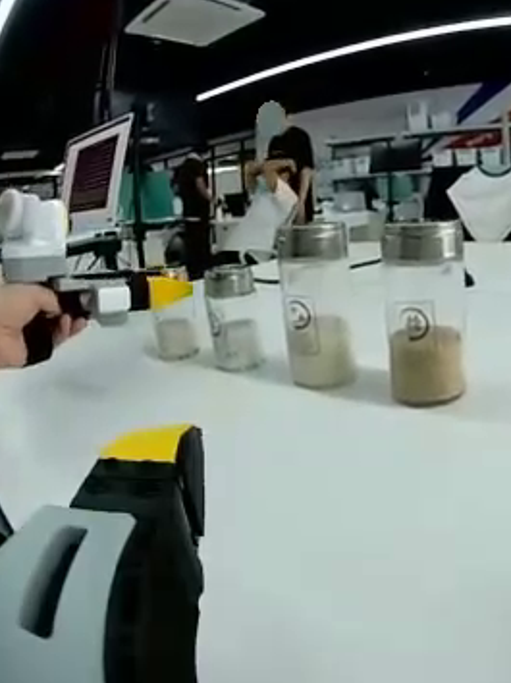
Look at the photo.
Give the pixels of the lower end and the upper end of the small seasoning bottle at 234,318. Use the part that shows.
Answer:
243,370 and 226,265
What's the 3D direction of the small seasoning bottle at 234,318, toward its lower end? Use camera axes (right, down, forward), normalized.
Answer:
(0.15, 0.94, 0.31)
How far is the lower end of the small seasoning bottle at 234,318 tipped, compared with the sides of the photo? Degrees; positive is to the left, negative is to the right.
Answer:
-9
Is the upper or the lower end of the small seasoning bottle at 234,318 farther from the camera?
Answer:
lower
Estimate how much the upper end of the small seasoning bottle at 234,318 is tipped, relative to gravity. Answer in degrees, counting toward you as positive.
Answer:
0
